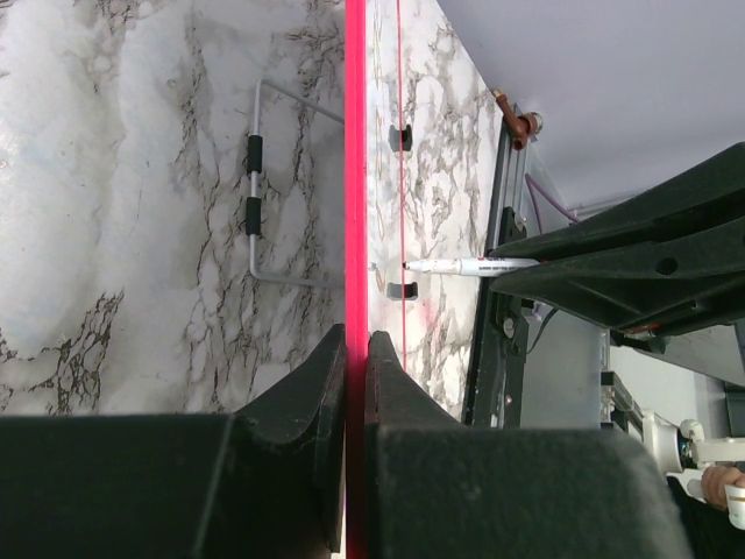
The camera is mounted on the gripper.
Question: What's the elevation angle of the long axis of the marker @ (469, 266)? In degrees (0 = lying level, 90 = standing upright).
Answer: 50 degrees

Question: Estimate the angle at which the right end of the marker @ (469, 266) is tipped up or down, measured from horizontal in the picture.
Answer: Up by 1 degree

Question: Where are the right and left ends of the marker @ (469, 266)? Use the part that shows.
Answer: (538, 265) and (403, 267)

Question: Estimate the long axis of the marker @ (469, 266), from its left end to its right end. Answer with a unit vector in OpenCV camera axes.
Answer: (1.00, -0.02, 0.00)

